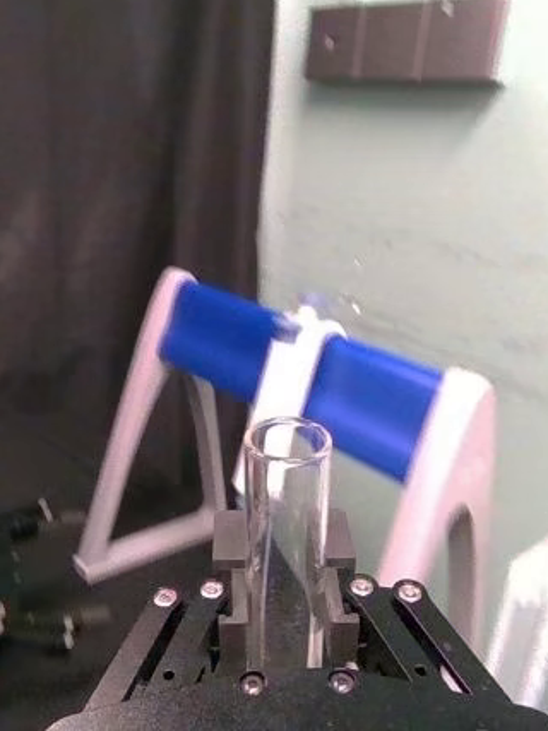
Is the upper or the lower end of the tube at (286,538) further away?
the lower end
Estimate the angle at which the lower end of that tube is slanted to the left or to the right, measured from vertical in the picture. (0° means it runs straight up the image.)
to the left by 2°
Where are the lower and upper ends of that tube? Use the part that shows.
(281,671) and (290,418)
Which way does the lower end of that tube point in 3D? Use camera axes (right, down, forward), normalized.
[-0.03, 0.98, 0.21]
